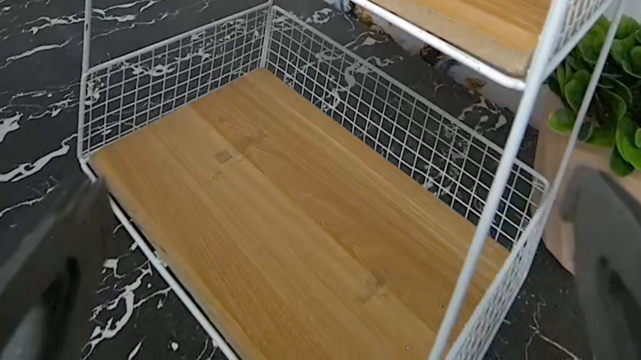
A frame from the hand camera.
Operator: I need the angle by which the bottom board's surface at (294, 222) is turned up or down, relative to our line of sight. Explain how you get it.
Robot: Normal (right, down, forward): x=0.15, y=-0.71, z=-0.69
Result: 42 degrees up
